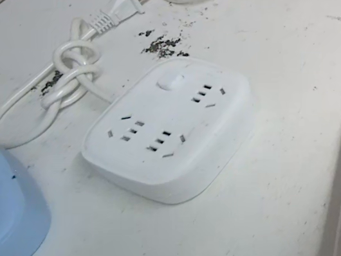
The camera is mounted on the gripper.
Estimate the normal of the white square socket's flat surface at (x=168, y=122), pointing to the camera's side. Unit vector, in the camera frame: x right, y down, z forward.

[-0.44, -0.57, -0.69]

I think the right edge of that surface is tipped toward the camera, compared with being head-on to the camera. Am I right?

yes

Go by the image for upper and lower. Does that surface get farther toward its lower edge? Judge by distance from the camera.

no

